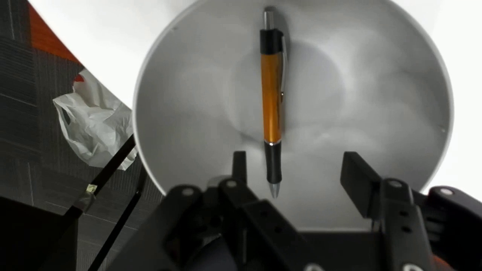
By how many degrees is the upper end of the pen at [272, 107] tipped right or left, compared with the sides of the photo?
1° left
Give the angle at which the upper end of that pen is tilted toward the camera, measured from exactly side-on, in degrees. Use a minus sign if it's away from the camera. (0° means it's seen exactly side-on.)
24
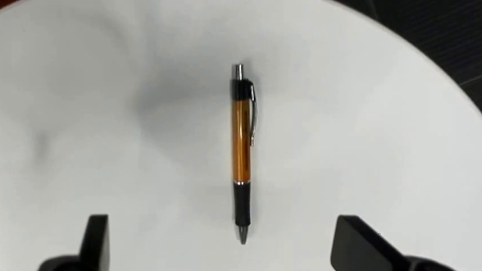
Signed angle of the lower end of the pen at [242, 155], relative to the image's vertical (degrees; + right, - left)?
0
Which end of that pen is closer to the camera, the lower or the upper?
upper
